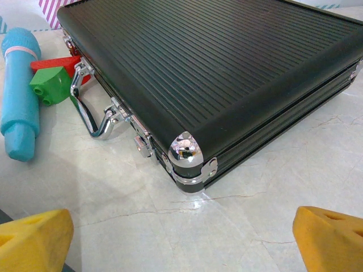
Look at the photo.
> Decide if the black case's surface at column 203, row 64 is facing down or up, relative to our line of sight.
Up
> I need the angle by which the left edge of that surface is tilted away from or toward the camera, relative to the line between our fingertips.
5° away from the camera
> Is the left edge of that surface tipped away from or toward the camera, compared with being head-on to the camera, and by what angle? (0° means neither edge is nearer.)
4° away from the camera
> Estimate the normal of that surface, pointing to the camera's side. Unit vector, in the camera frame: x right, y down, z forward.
[-0.10, -0.62, -0.78]
